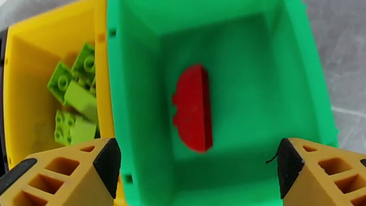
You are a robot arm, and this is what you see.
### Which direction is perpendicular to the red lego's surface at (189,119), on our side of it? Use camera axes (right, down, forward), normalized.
[-0.40, -0.05, -0.91]

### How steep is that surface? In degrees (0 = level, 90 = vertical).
9 degrees

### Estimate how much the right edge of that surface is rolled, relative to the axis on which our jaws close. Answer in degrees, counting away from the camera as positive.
-20

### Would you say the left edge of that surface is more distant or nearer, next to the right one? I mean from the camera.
more distant

